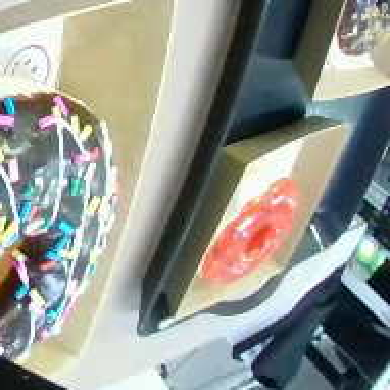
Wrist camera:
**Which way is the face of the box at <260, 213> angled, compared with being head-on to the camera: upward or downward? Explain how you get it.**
Normal (right, down, forward): [0.65, 0.56, -0.51]
Result: down

